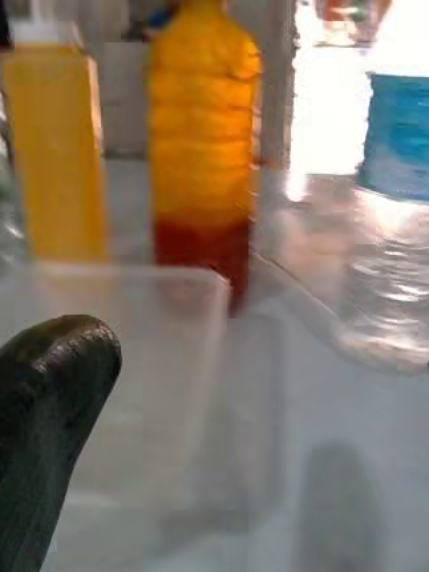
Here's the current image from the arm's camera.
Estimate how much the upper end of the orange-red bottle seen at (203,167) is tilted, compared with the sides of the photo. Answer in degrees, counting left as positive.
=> 2
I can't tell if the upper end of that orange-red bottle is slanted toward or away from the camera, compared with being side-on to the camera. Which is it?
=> toward
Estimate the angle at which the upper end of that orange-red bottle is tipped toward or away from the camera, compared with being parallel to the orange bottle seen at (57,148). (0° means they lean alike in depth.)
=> 2 degrees away
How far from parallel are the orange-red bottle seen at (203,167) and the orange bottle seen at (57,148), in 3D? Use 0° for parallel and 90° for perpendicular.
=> 7 degrees
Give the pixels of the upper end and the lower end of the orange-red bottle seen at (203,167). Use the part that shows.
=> (197,0) and (209,312)
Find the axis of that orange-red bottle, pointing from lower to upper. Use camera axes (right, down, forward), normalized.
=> x=-0.03, y=-0.89, z=-0.46
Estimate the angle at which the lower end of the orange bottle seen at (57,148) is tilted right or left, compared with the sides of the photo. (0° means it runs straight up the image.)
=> 3 degrees right
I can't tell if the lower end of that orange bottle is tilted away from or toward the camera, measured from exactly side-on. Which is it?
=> away
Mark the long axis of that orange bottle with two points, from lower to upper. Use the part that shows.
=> (63,262) and (50,20)
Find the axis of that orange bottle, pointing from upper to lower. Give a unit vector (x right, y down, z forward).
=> x=-0.09, y=0.87, z=0.48
